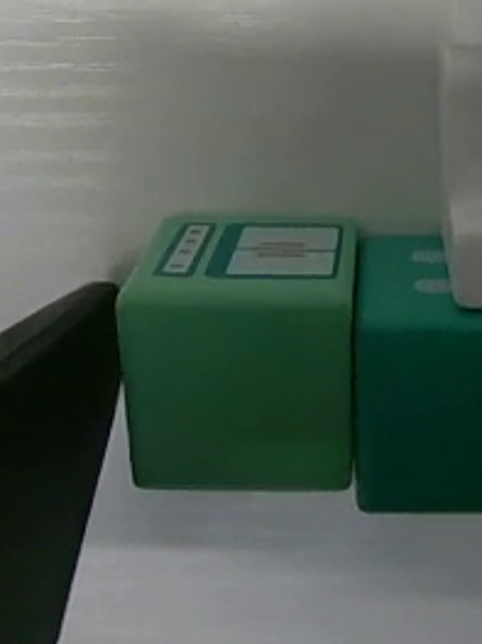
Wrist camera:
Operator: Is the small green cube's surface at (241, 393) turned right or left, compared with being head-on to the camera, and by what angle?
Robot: left by 6 deg
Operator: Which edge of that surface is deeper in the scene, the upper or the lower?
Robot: lower
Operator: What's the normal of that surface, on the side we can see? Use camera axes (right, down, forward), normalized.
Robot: [-0.09, 0.42, -0.90]
